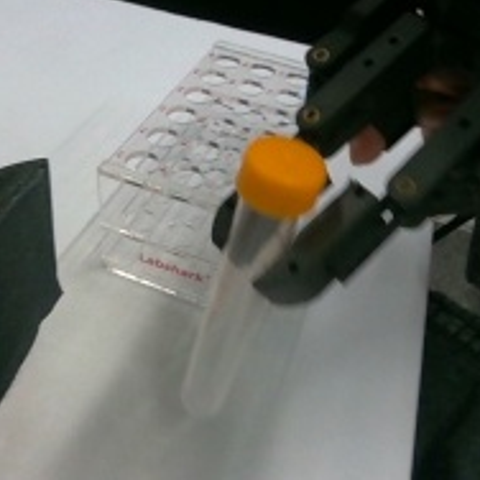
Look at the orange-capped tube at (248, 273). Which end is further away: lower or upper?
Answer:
The lower end.
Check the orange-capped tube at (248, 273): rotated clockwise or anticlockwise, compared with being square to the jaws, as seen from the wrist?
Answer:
Clockwise.
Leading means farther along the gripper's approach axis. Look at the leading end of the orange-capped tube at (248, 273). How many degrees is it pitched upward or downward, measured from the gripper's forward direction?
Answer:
Downward by 71 deg.
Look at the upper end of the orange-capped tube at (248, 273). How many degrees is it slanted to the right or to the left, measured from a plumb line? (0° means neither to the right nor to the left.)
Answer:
To the right by 6 deg.
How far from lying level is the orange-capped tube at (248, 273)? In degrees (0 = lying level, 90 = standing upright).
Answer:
83 deg.
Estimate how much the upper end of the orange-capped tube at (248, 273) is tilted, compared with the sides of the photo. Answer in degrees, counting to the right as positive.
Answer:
19
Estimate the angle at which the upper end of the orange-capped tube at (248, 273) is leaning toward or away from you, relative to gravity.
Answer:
Away from me by 4 deg.
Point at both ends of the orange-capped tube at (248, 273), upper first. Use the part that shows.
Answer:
(295, 139) and (198, 416)
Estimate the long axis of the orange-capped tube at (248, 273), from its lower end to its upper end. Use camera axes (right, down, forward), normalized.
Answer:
[0.23, -0.71, -0.66]
